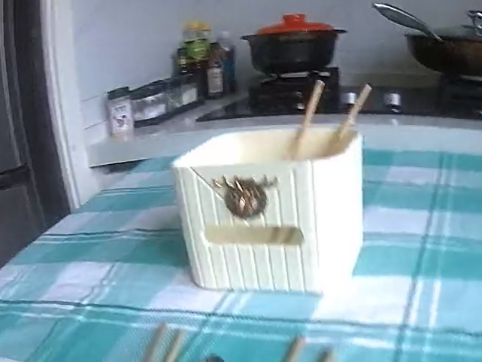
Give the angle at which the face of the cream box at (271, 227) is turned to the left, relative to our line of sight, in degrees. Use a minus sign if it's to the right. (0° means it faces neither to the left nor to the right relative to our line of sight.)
20
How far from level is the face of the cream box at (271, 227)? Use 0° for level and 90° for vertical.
89°
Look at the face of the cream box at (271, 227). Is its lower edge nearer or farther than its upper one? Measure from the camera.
farther
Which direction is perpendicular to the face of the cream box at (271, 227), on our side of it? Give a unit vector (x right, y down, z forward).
(-0.38, 0.34, -0.86)
